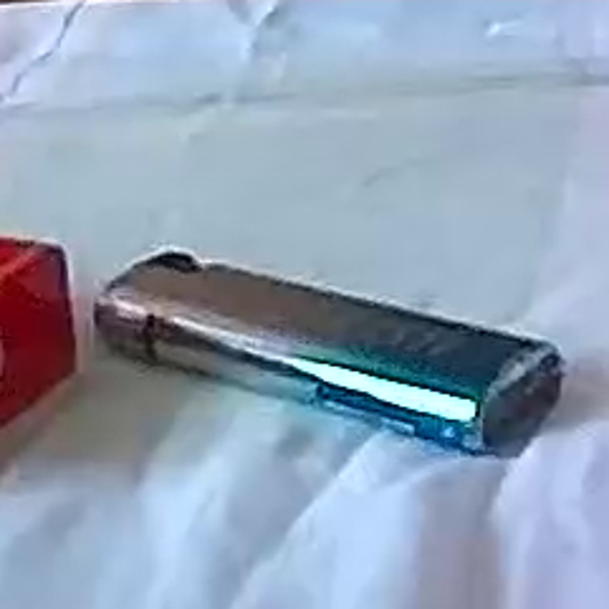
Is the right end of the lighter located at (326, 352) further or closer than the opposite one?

closer

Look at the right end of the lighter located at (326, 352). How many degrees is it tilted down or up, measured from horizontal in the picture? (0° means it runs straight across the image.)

down by 15°

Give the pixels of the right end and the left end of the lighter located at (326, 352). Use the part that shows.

(555, 414) and (98, 291)

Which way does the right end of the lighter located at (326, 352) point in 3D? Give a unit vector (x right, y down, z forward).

x=0.77, y=0.19, z=-0.61

